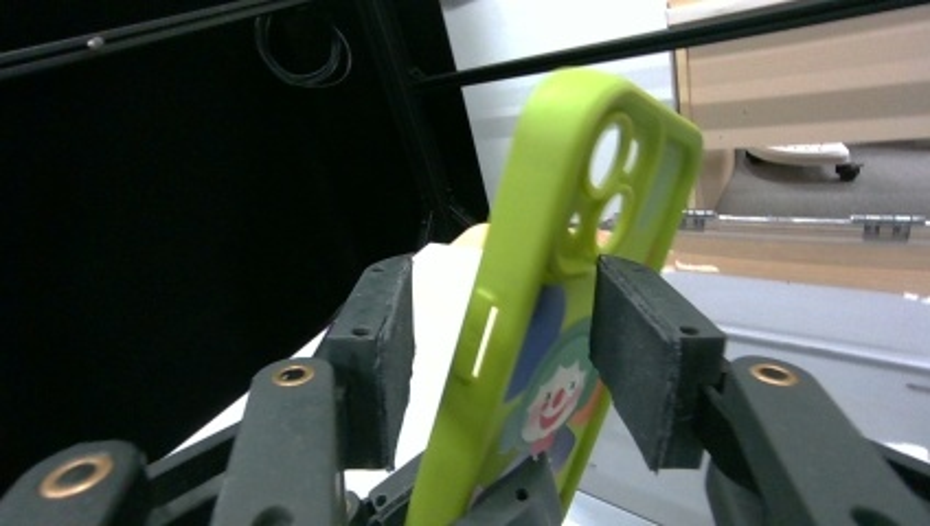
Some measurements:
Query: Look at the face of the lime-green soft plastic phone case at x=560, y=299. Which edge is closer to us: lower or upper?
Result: Upper
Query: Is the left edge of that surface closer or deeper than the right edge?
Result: Closer
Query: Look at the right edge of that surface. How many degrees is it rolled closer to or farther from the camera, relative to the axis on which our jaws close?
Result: 45° farther
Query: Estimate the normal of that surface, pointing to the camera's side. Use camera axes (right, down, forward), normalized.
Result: [0.71, 0.37, -0.60]
